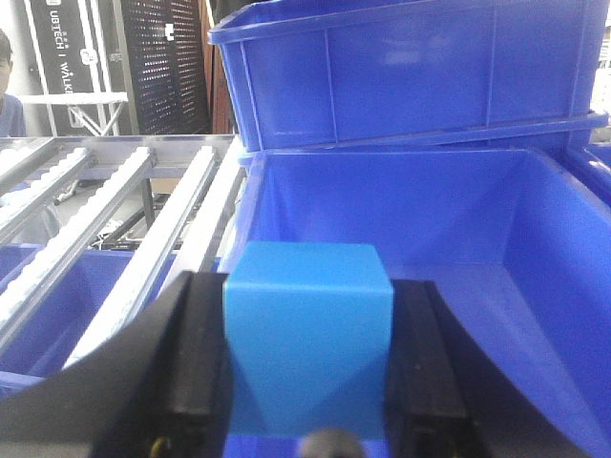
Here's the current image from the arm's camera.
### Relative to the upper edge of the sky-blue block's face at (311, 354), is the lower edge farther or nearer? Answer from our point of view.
Farther

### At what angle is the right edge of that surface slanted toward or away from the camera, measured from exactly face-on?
Toward the camera by 1°

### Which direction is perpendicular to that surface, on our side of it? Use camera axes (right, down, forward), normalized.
(-0.02, 0.27, -0.96)

